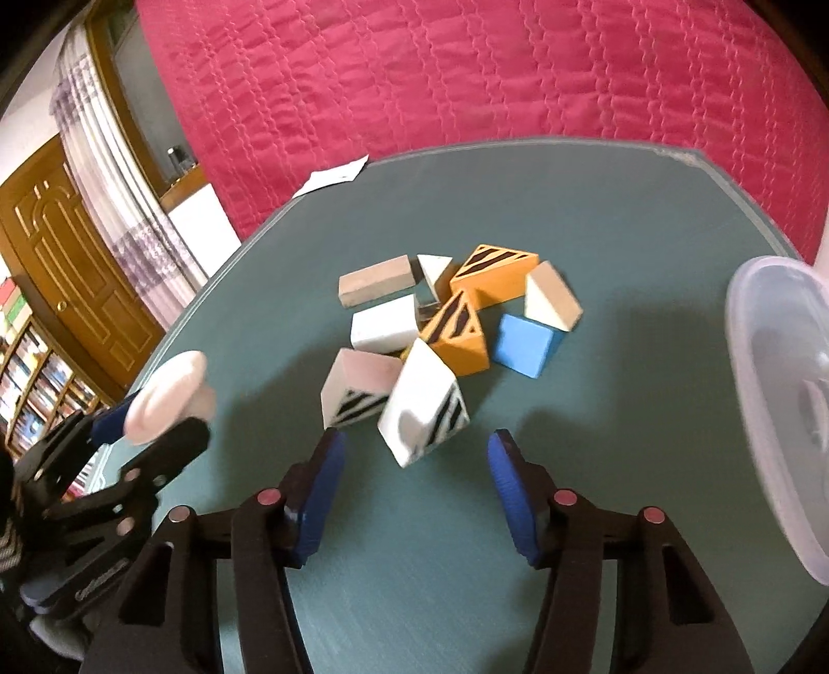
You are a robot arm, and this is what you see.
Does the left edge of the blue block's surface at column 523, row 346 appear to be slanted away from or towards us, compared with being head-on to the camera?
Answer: Away
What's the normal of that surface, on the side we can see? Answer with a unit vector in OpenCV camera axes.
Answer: [-0.60, -0.01, -0.80]
